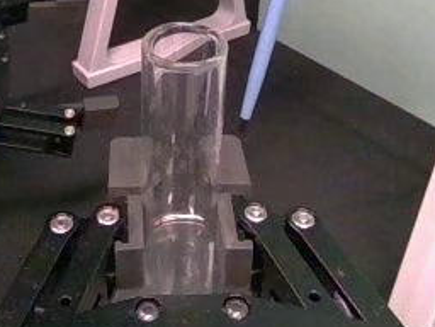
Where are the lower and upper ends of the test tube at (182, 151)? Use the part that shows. (183, 294) and (181, 22)
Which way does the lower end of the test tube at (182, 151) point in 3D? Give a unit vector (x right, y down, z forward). x=-0.02, y=0.84, z=0.54
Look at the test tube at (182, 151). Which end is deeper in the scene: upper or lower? lower
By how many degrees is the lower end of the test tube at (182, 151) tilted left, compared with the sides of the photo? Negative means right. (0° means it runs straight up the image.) -1
